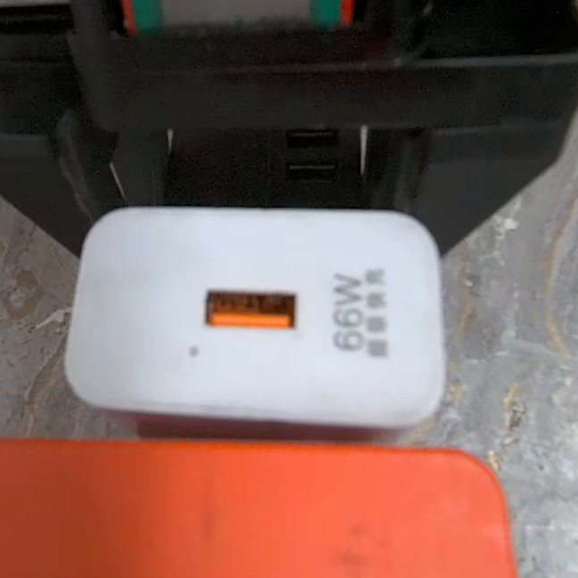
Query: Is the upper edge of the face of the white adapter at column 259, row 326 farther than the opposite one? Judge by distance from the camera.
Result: Yes
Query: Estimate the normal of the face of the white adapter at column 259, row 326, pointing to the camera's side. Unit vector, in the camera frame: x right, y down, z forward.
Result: [0.03, -0.32, -0.95]
